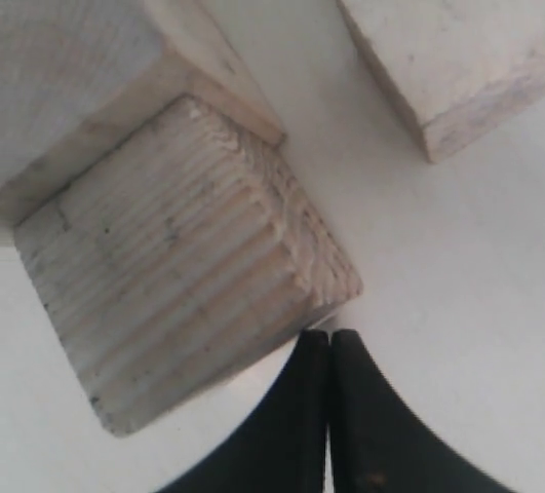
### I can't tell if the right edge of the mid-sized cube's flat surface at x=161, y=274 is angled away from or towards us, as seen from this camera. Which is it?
Towards.

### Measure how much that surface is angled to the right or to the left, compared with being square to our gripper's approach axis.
Left by 17°.

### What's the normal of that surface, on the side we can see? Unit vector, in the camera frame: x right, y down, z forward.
[-0.35, -0.02, -0.94]

